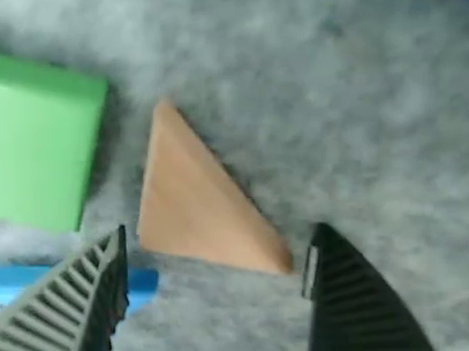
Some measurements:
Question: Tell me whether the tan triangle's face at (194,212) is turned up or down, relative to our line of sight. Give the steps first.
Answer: Normal (right, down, forward): [-0.07, 0.64, -0.77]
Result: Down.

